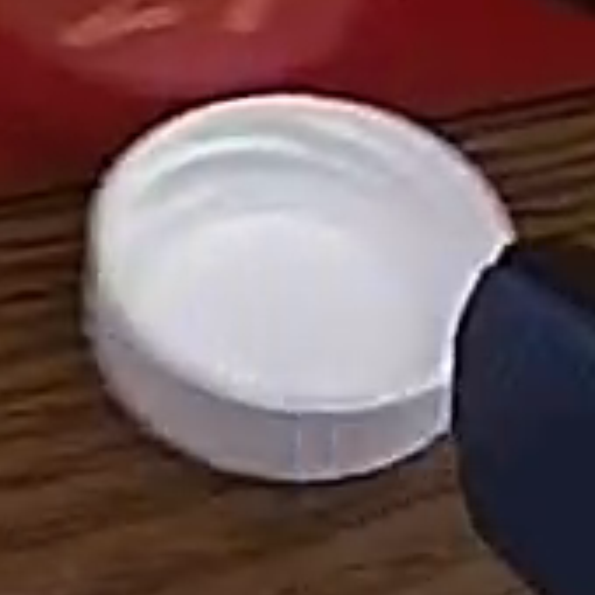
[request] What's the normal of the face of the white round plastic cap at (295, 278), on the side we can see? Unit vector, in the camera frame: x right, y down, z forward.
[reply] (0.19, -0.61, -0.77)
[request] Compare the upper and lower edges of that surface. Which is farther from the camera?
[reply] upper
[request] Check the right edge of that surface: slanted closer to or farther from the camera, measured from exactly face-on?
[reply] farther
